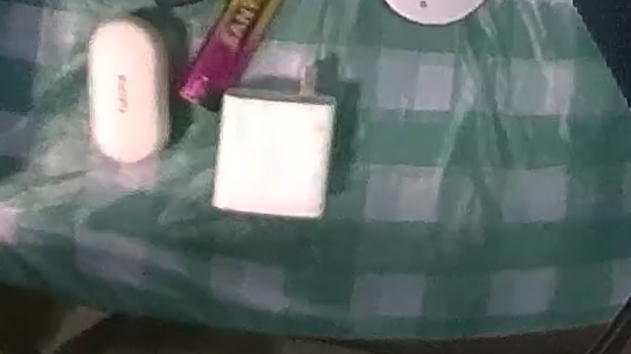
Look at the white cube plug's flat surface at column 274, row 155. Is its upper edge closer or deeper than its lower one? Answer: closer
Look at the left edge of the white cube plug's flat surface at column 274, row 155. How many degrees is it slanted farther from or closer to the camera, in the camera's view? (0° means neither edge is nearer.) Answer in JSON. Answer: {"direction": "farther", "degrees": 5}
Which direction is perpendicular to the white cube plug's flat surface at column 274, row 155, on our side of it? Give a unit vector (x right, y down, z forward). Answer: [-0.04, 0.28, -0.96]
